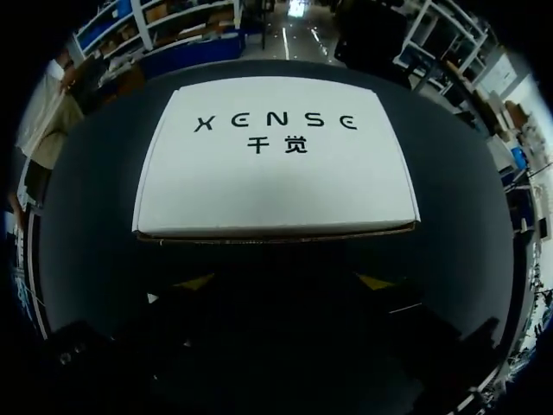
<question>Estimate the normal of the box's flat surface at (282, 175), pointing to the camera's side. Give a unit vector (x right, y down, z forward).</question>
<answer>(0.05, -0.28, -0.96)</answer>
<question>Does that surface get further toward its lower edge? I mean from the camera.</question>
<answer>No</answer>
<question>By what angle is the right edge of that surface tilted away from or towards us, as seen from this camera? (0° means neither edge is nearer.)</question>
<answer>Away by 5 deg</answer>
